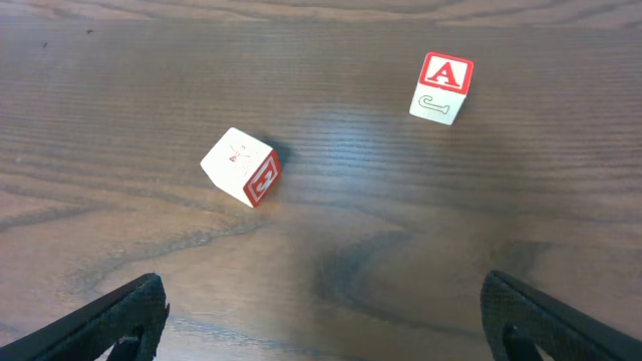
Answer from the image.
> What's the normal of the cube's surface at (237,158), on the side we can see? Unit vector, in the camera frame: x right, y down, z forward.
(-0.07, -0.43, -0.90)
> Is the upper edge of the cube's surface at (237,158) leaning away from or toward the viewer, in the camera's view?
Away
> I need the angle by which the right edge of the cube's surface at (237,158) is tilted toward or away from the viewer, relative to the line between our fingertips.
4° toward
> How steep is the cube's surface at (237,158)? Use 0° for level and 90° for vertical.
2°
